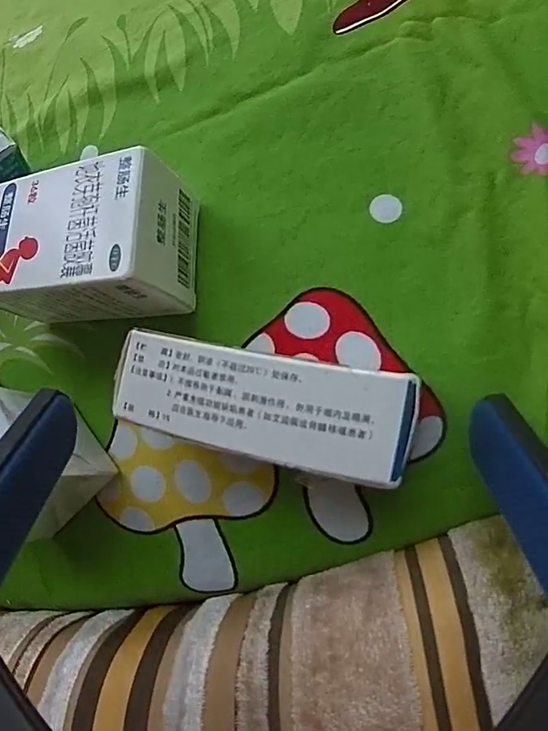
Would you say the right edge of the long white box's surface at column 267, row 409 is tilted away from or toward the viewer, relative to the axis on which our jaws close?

toward the viewer

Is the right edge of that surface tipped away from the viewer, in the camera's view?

no

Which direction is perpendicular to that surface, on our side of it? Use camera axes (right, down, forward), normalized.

[-0.30, -0.08, -0.95]

